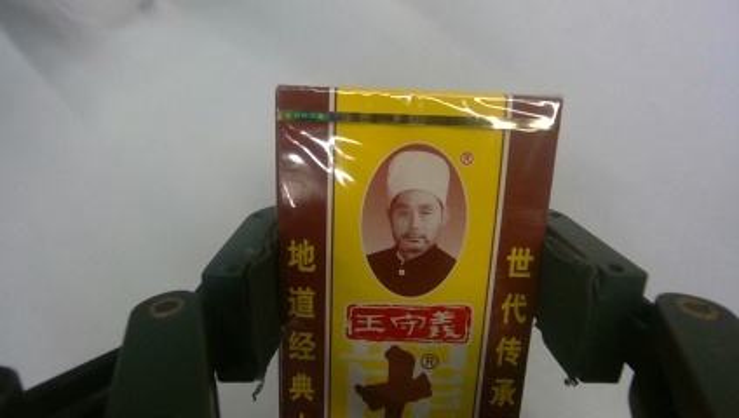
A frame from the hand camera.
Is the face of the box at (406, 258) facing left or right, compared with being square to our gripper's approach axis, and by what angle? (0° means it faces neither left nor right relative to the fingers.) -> 1° left
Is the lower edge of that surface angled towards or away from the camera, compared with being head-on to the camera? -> Away
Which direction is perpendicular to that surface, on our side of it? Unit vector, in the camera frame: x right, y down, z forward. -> (-0.01, 0.18, -0.98)
